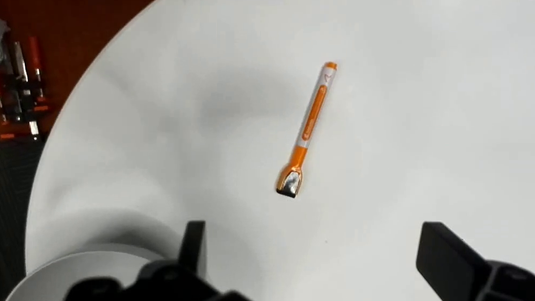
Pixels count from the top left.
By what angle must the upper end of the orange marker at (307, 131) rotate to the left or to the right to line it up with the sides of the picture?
Turn it left by 19 degrees

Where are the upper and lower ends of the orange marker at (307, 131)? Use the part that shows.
(331, 62) and (284, 195)

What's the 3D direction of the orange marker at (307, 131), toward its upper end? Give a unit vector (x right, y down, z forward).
x=0.31, y=-0.95, z=-0.10

